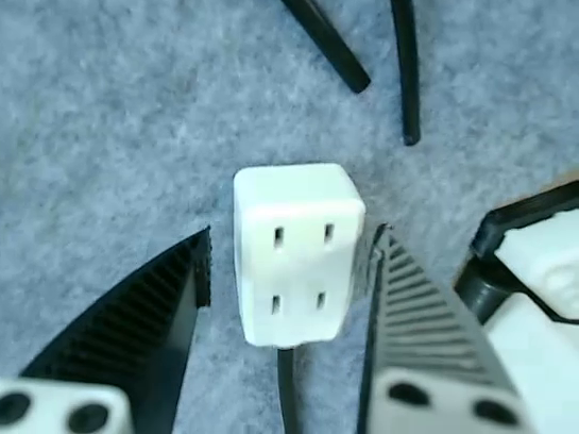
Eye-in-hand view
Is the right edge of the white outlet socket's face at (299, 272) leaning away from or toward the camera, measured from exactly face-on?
Away from the camera.

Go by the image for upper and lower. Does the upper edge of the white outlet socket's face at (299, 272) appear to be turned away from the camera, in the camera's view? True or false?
False.

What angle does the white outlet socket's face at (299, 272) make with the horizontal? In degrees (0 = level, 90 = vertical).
2°.

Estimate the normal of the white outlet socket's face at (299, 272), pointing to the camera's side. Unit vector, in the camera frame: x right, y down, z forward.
x=0.19, y=0.58, z=-0.79

